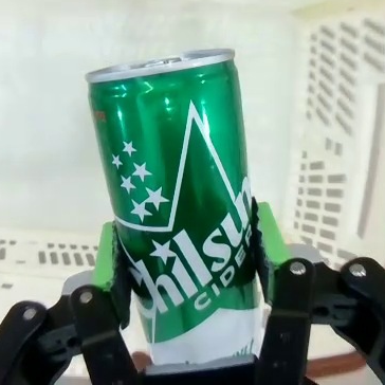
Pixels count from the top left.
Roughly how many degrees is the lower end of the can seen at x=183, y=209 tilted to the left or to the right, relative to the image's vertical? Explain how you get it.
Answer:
Ends: lower x=206, y=362; upper x=160, y=57
Result: 8 deg right
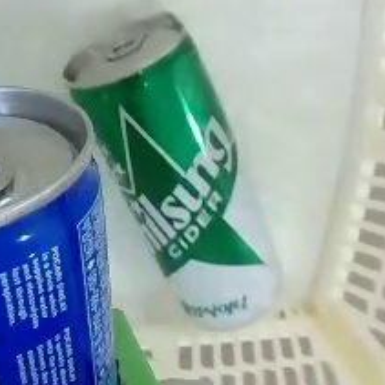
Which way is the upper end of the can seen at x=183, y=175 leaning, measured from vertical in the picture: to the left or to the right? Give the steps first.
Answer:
Ends: upper x=119, y=29; lower x=239, y=324
Result: left
